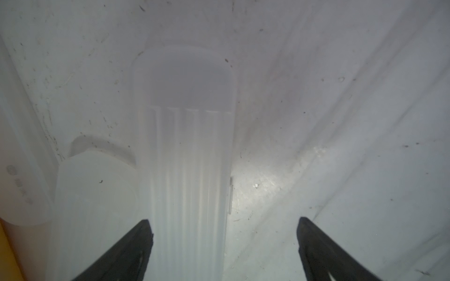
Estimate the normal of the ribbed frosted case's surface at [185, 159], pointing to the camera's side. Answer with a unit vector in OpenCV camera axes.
(-0.09, 0.28, -0.96)
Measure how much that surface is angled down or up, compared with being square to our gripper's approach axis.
Up by 11 degrees.
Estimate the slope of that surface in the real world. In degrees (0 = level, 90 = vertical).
0 degrees.
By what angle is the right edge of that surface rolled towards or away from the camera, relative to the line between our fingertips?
Towards by 6 degrees.
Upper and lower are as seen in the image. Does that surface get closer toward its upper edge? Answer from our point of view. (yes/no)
Yes.
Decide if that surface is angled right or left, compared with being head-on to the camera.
Left.
